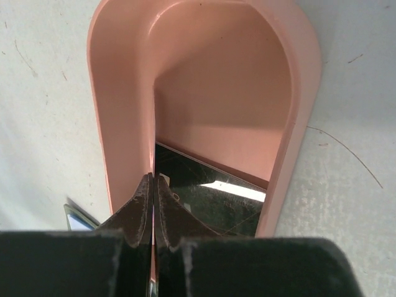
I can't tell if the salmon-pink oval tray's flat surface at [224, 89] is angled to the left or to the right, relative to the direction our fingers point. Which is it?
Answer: Left.
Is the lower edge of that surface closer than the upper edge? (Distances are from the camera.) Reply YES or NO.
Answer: NO
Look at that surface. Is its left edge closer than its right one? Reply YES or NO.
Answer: NO
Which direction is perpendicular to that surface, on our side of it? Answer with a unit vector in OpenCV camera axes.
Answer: [-0.50, 0.38, -0.78]
